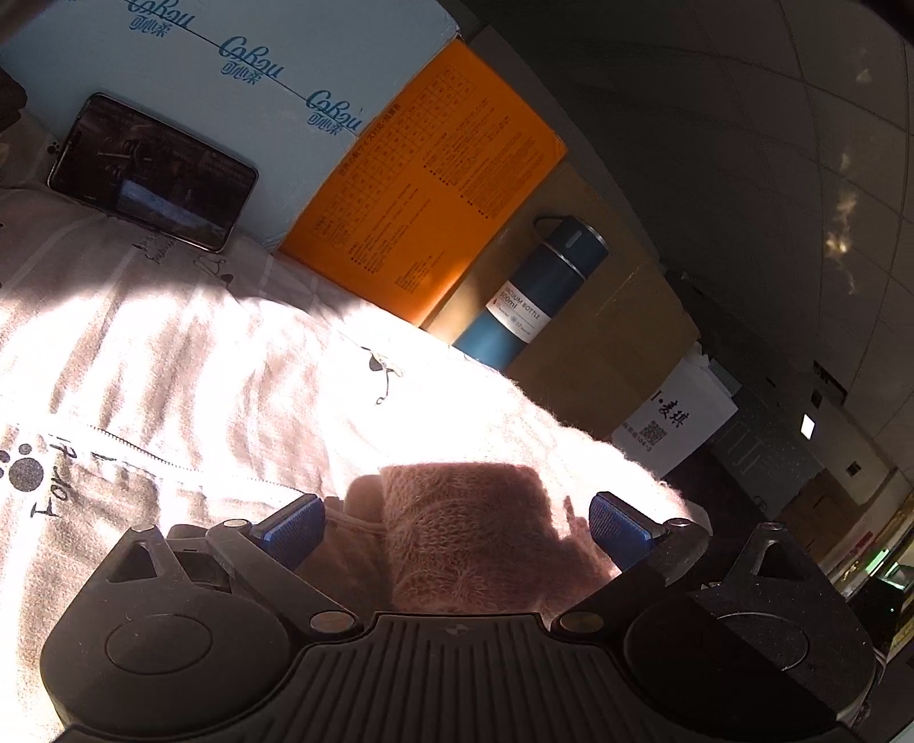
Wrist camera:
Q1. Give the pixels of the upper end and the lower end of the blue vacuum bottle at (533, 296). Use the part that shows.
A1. (592, 228) and (475, 364)

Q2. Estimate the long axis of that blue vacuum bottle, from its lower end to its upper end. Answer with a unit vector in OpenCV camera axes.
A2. x=0.63, y=-0.74, z=-0.26

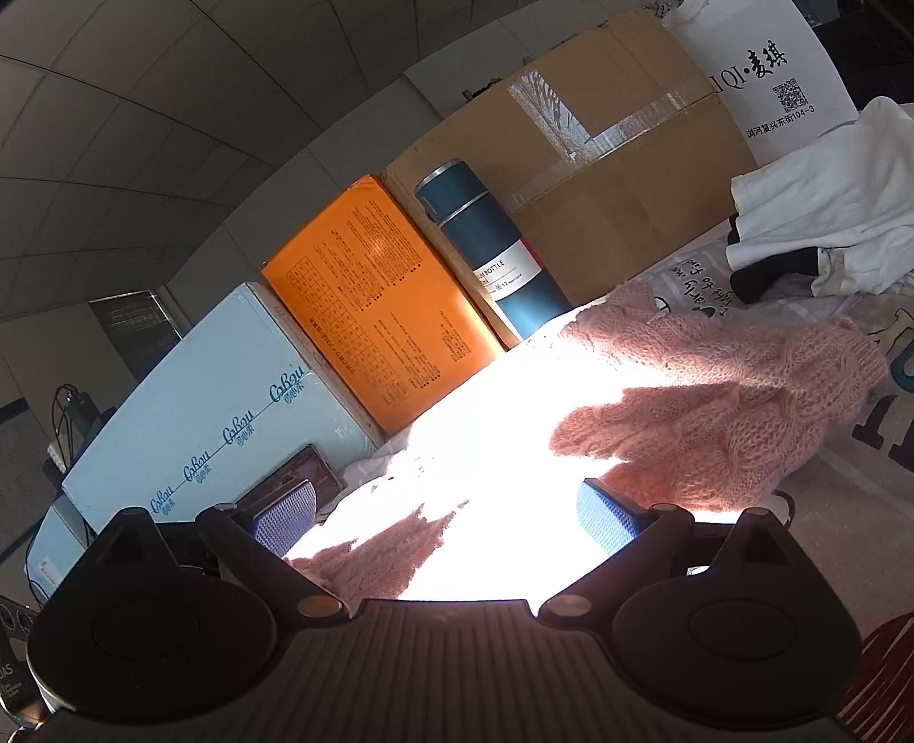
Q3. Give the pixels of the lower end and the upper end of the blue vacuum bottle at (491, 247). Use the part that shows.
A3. (546, 325) and (433, 171)

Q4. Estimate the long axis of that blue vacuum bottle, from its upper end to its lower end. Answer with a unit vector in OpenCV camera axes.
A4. x=0.59, y=0.78, z=0.22

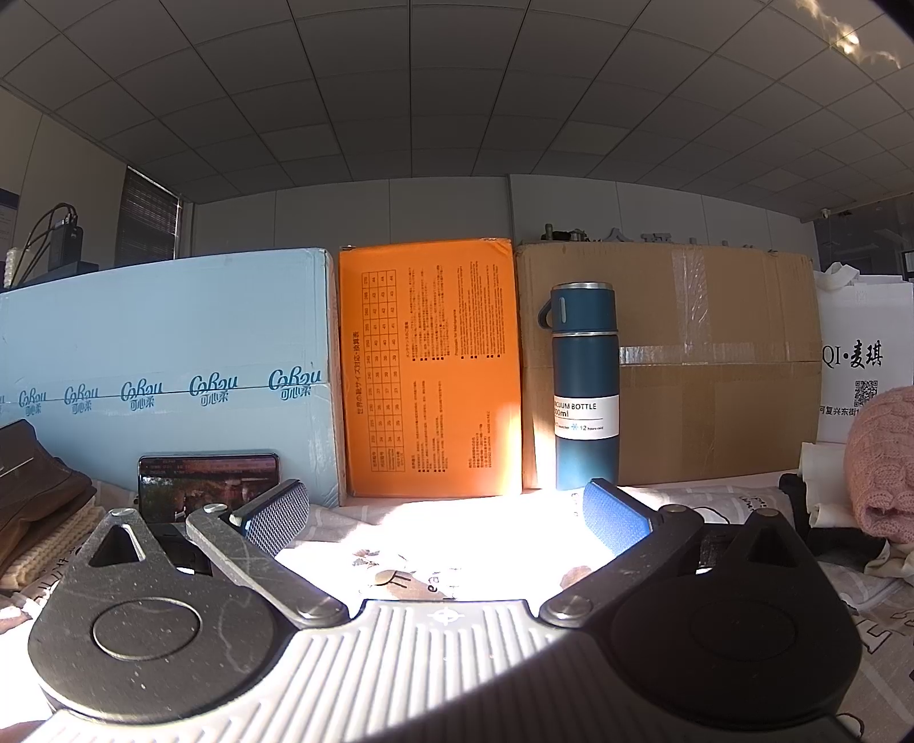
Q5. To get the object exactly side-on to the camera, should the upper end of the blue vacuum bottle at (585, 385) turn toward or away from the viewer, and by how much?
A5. Turn it 4 degrees away from the viewer.

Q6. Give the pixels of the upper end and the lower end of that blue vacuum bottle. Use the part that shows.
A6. (575, 282) and (589, 489)

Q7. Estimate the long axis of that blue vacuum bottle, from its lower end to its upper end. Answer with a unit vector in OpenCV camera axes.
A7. x=-0.08, y=-1.00, z=-0.01

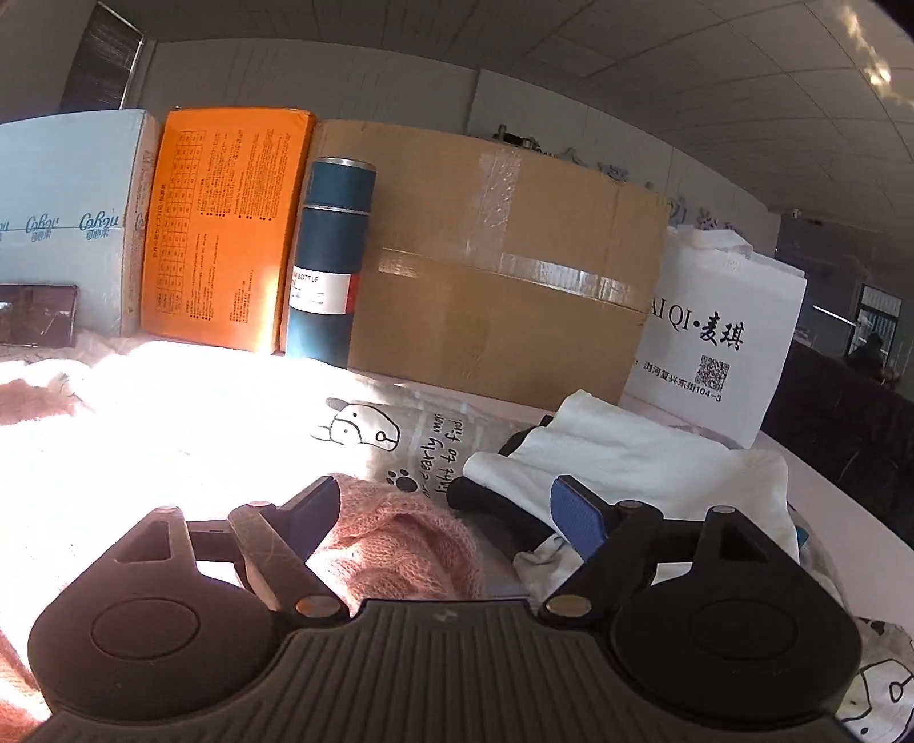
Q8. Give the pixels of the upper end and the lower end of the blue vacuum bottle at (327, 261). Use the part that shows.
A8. (341, 158) and (318, 365)

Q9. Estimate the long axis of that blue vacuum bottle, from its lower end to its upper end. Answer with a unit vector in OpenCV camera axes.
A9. x=0.16, y=-0.94, z=-0.30

